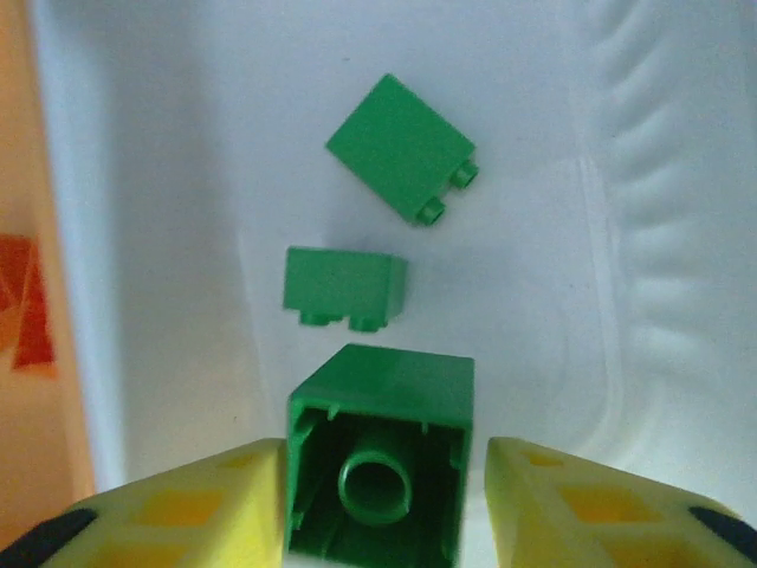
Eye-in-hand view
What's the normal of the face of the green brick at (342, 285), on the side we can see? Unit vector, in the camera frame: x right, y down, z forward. x=-0.14, y=0.07, z=-0.99
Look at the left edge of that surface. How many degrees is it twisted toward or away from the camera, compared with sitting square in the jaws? 7 degrees away
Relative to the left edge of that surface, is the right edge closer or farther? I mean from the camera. closer
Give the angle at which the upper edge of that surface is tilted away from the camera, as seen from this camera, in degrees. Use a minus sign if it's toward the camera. -4
